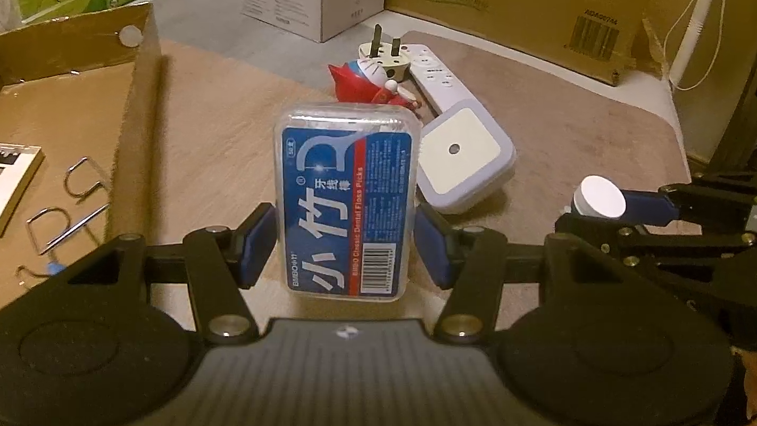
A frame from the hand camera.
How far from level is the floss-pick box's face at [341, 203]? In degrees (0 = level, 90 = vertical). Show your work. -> Normal (right, down, forward): x=-0.04, y=0.38, z=-0.92
Up: x=0.12, y=-0.62, z=-0.78
Result: 61°.
